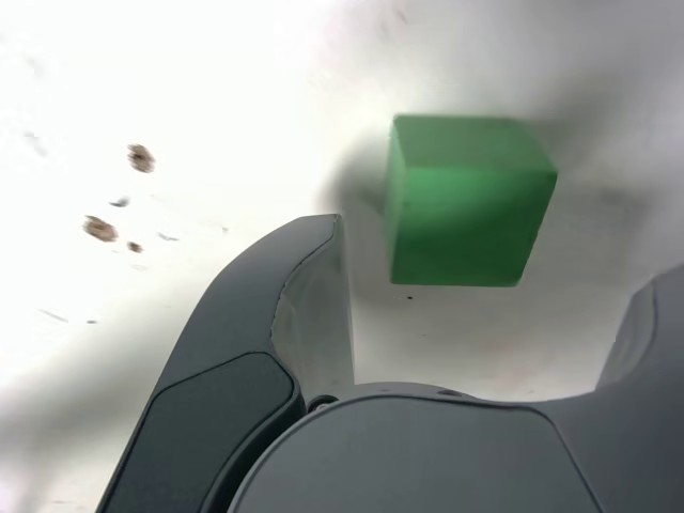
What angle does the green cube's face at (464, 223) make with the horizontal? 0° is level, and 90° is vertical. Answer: 4 degrees.
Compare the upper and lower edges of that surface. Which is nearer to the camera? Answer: The upper edge.
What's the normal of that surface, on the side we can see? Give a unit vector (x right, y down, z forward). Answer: [0.01, 0.57, -0.82]
